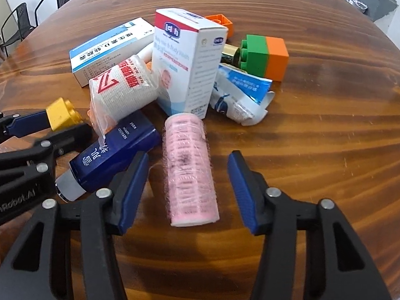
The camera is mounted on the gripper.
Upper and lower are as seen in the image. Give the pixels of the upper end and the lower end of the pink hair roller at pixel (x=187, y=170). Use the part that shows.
(x=181, y=113) and (x=193, y=226)
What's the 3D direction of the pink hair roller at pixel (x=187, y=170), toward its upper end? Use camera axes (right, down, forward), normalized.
(-0.13, -0.90, 0.42)
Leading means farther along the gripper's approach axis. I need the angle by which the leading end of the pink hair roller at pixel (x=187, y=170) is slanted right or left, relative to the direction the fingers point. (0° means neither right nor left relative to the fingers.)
7° left
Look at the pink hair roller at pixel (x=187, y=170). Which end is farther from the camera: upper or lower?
upper
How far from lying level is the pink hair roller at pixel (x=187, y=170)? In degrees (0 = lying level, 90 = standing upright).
2°
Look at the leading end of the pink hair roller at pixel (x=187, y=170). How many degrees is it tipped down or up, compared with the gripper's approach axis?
37° up
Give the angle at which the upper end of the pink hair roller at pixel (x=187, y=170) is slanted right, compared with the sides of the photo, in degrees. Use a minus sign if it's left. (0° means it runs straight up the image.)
-6
